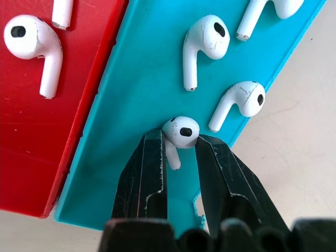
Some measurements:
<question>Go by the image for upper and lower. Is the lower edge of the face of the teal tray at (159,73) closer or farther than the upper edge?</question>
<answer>farther</answer>
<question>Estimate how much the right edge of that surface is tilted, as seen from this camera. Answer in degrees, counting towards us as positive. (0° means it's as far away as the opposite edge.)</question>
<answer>-8</answer>
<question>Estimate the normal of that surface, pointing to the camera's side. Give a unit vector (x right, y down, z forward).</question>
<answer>x=0.17, y=0.40, z=-0.90</answer>
